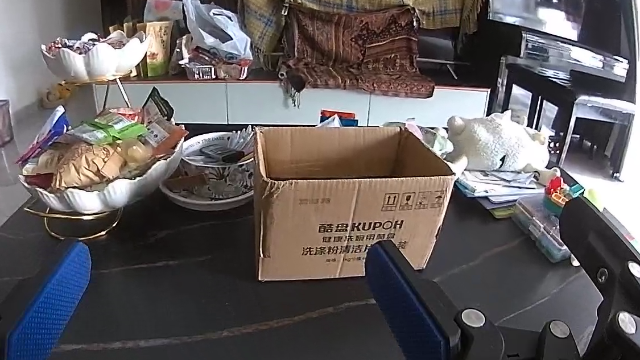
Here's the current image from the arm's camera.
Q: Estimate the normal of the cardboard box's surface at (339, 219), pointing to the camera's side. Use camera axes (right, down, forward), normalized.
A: (0.18, 0.52, -0.83)
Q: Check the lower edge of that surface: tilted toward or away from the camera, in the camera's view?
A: away
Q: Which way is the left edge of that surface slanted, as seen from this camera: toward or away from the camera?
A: toward
